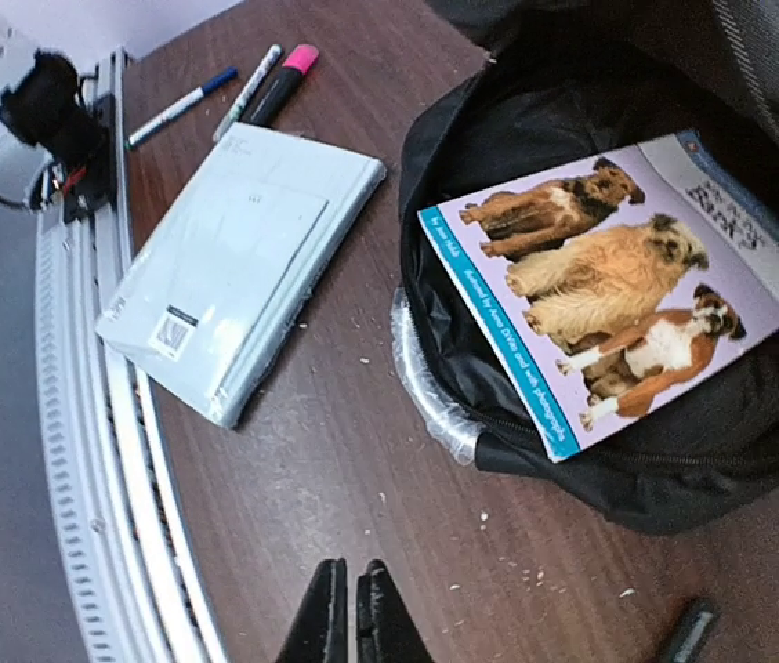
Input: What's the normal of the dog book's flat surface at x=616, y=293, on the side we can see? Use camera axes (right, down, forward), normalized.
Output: [-0.09, -0.52, -0.85]
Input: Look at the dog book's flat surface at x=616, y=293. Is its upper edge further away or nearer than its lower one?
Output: Further away
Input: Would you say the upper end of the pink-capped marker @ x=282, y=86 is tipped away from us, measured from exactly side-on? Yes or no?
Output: Yes
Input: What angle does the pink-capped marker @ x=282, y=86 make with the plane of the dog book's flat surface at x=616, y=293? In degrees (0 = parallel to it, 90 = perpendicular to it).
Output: 16 degrees
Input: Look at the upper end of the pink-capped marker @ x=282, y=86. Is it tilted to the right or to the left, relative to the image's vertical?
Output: Right
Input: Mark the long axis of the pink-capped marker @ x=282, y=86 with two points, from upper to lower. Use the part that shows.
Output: x=312, y=45 and x=255, y=127
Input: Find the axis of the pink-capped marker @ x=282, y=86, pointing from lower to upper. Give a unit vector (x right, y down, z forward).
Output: [0.42, -0.89, 0.18]
